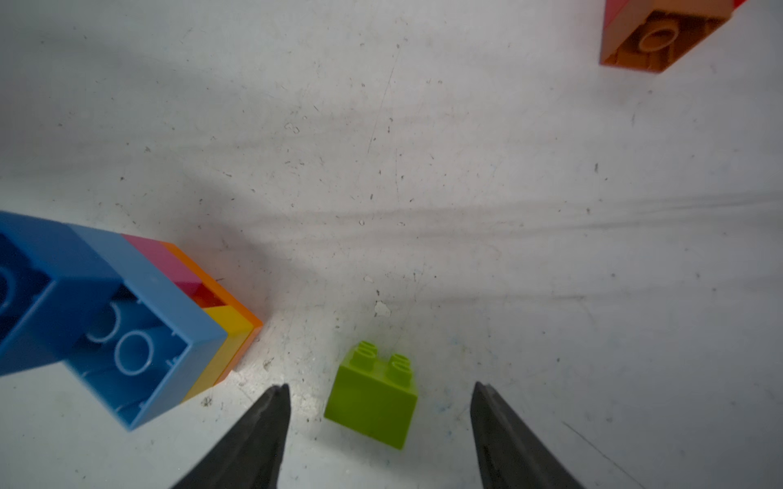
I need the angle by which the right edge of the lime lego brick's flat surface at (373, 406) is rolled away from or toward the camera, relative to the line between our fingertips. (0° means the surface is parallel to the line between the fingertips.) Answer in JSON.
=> {"direction": "toward", "degrees": 2}
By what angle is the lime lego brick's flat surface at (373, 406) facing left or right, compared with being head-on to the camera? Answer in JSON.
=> {"direction": "left", "degrees": 4}
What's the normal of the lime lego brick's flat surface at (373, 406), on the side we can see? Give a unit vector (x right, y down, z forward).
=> [-0.01, -0.08, -1.00]
